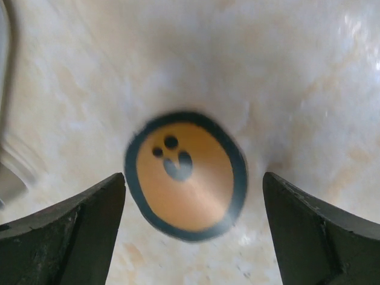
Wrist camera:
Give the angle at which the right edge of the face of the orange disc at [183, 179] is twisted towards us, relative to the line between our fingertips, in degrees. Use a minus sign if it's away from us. 18
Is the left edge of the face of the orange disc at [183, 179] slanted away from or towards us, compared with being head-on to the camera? away
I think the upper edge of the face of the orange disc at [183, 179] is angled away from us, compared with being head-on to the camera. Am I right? no
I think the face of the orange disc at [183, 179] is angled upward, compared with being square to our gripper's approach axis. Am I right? yes
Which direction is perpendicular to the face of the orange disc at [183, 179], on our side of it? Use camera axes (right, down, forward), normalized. [-0.34, 0.31, -0.89]
